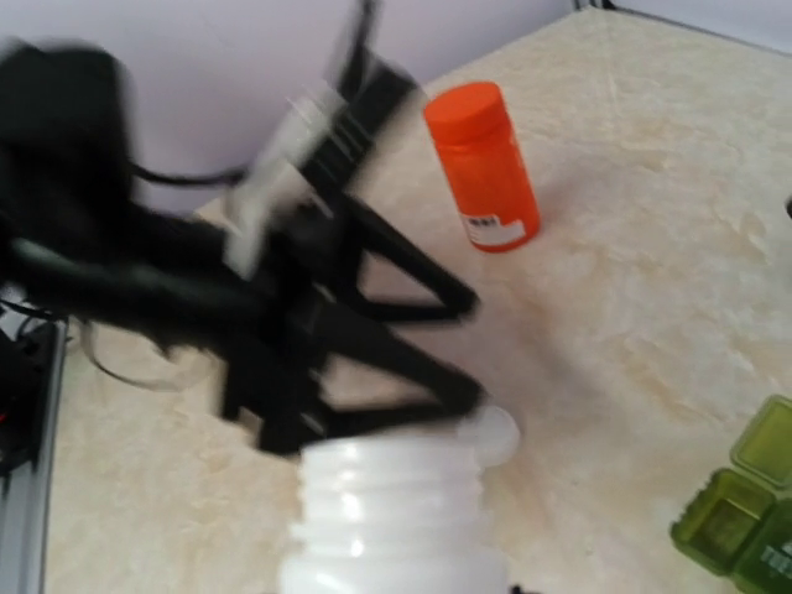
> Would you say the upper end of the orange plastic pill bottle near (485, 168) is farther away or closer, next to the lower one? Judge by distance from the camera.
Closer
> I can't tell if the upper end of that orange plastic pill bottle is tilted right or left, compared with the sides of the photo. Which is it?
Left
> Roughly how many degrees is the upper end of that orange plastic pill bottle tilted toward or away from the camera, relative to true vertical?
Away by 1°
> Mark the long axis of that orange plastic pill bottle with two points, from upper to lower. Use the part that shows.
(458, 85) and (511, 250)
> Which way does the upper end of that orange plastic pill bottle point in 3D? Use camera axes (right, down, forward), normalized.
[-0.35, -0.74, -0.58]
